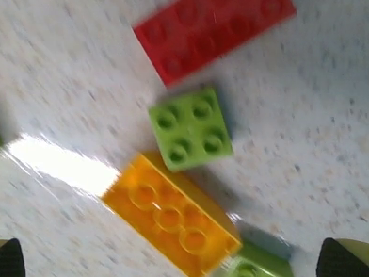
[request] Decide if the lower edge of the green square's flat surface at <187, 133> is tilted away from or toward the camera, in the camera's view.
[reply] Away from the camera
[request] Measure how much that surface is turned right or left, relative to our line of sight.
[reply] Left by 6°
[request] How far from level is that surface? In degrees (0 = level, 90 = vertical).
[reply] 4°
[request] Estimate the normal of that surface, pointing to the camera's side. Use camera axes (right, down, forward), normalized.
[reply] [-0.11, 0.17, -0.98]
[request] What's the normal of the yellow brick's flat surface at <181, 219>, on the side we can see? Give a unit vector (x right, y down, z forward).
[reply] [-0.11, 0.21, -0.97]
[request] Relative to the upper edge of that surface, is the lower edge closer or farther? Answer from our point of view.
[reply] Farther
